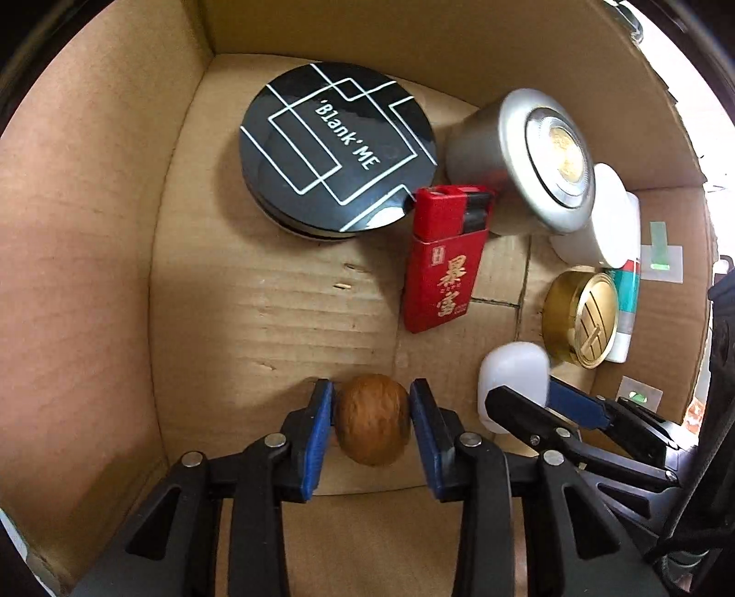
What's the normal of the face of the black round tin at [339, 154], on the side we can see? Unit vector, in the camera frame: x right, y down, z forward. (0.27, 0.17, -0.95)
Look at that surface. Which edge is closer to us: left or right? left
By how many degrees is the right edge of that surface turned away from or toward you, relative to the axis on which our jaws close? away by 15°
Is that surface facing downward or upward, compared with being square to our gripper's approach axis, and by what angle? up by 2°
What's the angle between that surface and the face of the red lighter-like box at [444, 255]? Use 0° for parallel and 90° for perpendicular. 25°
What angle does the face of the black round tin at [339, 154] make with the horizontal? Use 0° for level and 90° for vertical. 2°
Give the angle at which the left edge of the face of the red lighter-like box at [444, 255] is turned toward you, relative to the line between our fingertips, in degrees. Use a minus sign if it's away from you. 22
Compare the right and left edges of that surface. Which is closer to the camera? left
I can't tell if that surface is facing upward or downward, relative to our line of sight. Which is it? down
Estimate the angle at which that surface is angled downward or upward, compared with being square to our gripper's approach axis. down by 23°
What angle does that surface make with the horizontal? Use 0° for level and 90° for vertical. 27°
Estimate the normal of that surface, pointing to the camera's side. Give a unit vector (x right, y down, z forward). (0.37, 0.54, -0.75)
